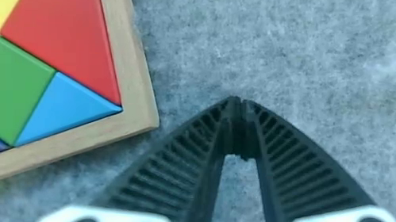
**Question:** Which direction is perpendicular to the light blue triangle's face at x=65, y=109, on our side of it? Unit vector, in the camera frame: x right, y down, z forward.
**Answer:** x=-0.31, y=0.01, z=-0.95

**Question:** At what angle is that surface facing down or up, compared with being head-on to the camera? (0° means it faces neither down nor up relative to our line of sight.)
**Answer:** 2° up.

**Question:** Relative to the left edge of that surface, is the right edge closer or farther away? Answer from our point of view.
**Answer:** Closer.

